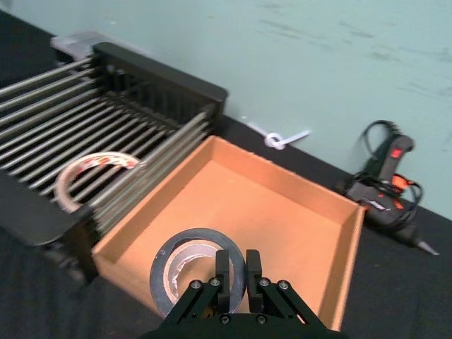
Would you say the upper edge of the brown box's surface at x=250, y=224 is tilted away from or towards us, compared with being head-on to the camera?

away

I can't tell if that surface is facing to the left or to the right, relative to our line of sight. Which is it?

right

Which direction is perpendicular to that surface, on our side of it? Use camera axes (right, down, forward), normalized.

[0.15, -0.71, -0.69]

